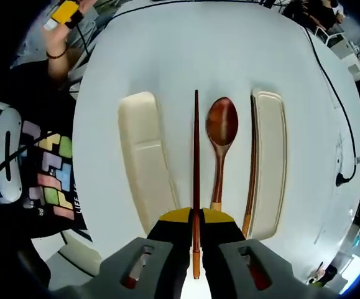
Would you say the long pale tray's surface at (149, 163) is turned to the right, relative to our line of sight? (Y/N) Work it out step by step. Normal (right, down, forward): (-0.07, 0.01, -1.00)
Result: N
